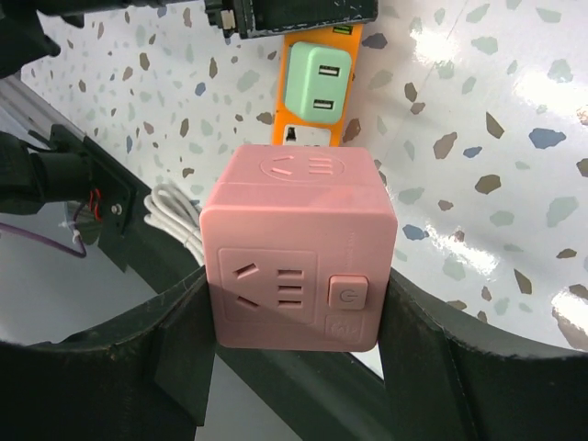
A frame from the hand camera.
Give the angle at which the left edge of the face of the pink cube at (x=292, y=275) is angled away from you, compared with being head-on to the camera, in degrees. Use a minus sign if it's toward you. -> 6
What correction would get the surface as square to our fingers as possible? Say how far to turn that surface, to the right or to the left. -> turn it to the right by 4°
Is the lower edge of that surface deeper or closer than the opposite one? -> deeper
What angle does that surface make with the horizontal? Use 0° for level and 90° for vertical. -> 33°
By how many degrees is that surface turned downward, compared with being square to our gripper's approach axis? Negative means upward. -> -23
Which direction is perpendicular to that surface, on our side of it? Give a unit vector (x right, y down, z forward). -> x=-0.08, y=0.44, z=-0.89
